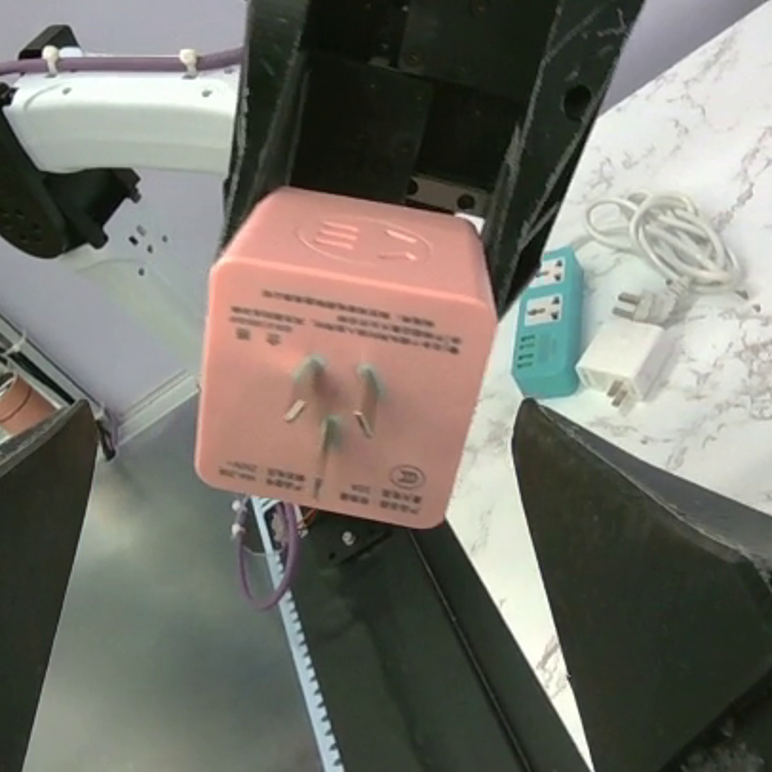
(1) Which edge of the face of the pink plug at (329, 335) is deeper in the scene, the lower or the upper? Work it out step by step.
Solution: Normal (right, down, forward): [-0.04, 0.49, -0.87]
Result: The lower edge
